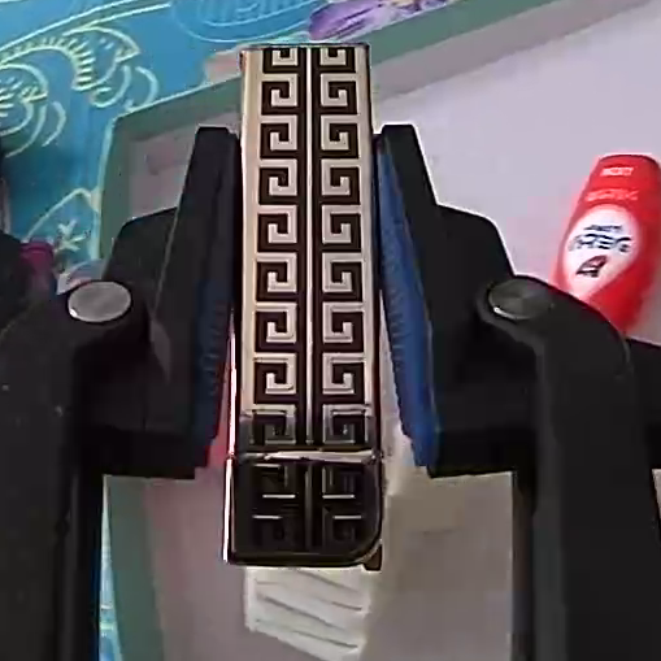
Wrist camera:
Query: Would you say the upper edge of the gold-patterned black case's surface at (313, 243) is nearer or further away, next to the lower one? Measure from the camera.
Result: further away
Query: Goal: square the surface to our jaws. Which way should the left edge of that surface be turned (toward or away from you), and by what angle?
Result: turn it 4° away from me
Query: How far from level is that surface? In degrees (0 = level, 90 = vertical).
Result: 22°
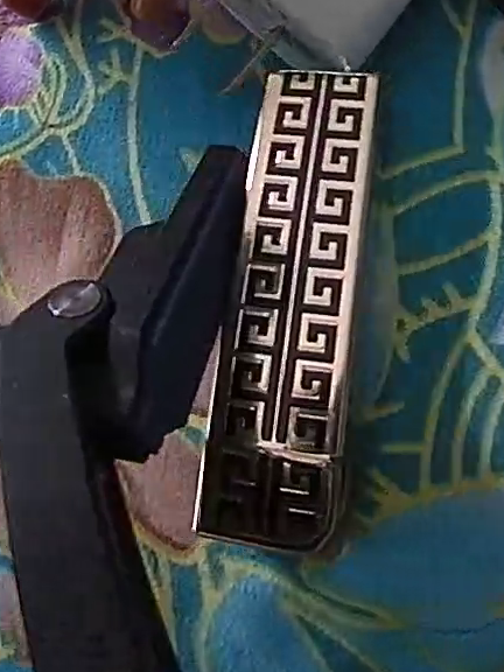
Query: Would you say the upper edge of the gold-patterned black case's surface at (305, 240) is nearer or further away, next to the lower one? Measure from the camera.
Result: further away
